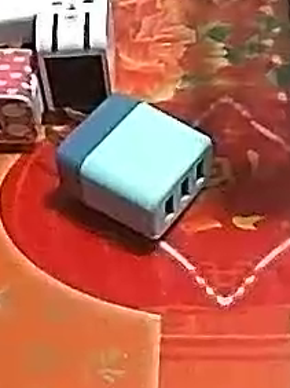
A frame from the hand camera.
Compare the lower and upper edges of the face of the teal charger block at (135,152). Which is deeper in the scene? upper
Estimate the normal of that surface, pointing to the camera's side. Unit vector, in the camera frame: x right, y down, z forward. [-0.03, -0.57, -0.82]
